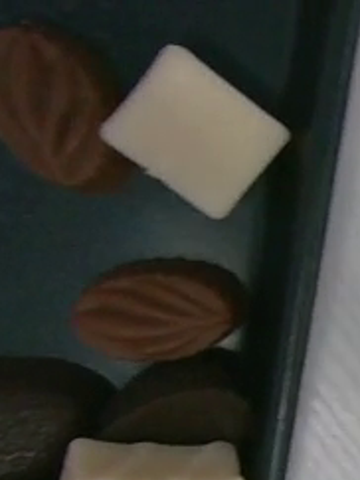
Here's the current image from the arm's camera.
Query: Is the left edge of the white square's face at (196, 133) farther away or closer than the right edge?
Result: farther away
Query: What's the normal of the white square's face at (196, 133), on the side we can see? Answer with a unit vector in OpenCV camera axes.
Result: [-0.21, 0.10, -0.97]
